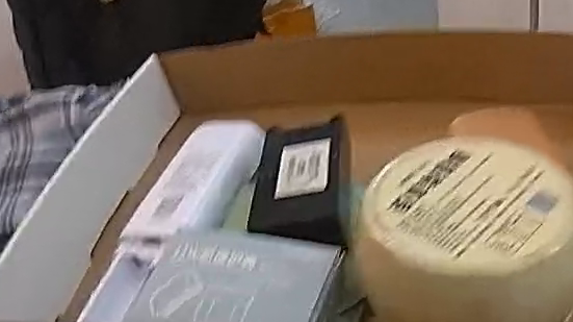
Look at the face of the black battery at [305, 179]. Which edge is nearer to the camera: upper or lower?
lower
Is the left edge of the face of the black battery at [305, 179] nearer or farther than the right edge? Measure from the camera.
farther
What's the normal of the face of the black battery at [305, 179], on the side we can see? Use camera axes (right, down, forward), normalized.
(-0.26, -0.80, -0.55)
